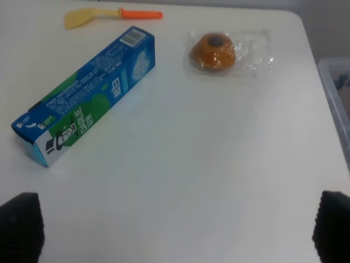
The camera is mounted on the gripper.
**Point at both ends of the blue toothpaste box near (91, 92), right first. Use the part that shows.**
(153, 36) and (25, 152)

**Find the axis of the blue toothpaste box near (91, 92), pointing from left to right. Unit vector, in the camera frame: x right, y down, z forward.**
x=0.53, y=-0.67, z=0.52

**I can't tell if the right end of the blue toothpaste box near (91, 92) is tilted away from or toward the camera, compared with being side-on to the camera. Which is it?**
Away

